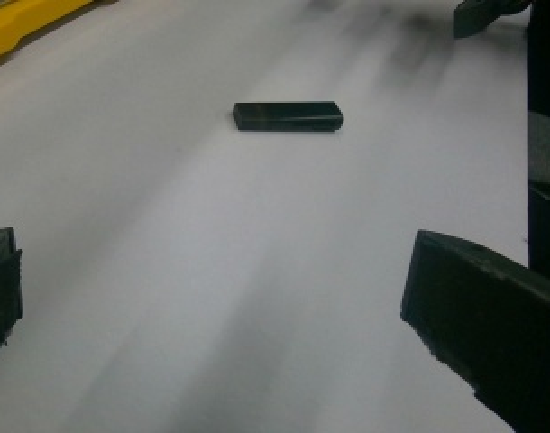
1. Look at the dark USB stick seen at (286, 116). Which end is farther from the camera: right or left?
right
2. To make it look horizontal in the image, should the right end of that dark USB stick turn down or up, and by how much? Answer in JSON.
{"turn": "none", "degrees": 0}
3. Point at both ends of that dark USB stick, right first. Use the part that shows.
(342, 116) and (233, 116)
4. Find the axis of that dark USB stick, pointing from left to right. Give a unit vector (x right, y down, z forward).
[0.93, -0.03, 0.37]
